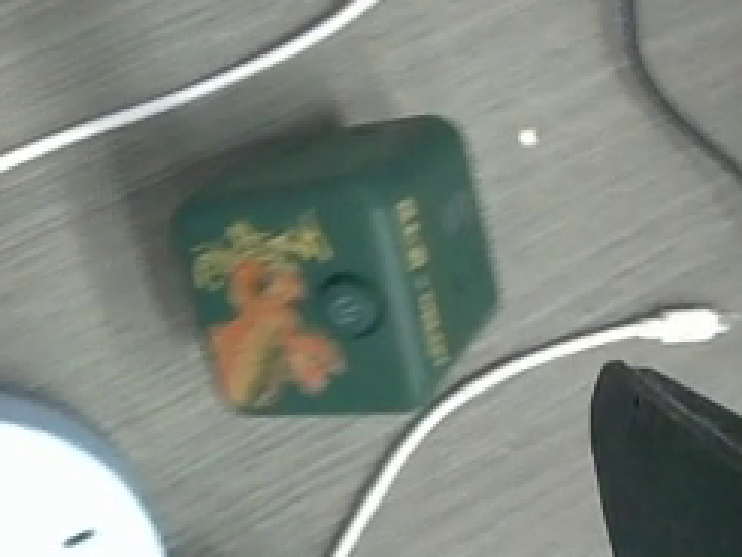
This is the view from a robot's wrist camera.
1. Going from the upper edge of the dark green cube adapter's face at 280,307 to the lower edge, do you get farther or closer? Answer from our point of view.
Farther
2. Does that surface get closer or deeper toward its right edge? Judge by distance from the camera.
Closer
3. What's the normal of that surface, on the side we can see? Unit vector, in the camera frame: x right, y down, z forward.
(-0.38, 0.34, -0.86)
